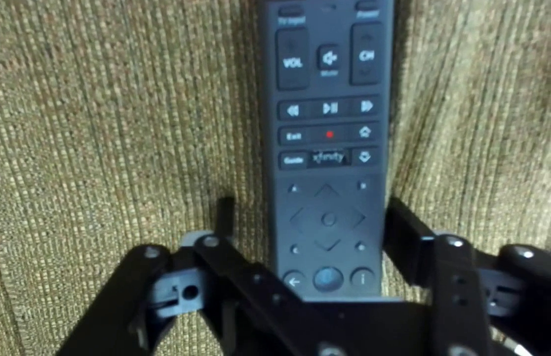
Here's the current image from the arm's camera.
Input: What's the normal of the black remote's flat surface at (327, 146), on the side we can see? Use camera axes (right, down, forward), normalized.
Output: (0.07, 0.27, -0.96)
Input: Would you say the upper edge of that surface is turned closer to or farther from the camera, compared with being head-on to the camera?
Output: closer
